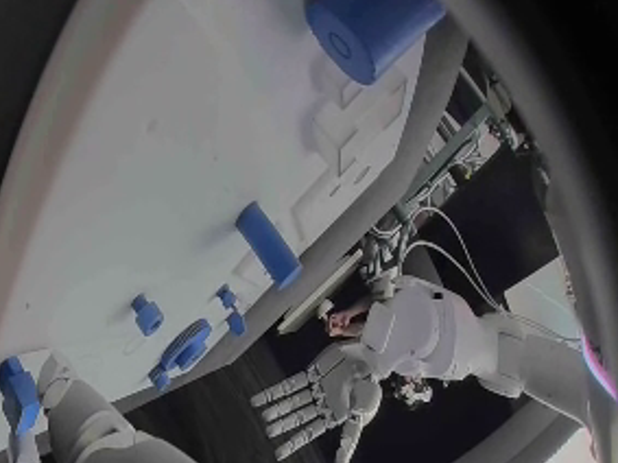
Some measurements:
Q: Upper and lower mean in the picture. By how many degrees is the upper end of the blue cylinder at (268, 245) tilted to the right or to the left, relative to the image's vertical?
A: 36 deg to the left
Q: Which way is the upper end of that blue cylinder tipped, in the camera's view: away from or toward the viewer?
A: away from the viewer
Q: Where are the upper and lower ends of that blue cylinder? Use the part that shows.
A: (242, 211) and (293, 281)
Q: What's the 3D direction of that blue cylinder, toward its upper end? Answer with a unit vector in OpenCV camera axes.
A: x=-0.65, y=-0.72, z=0.26
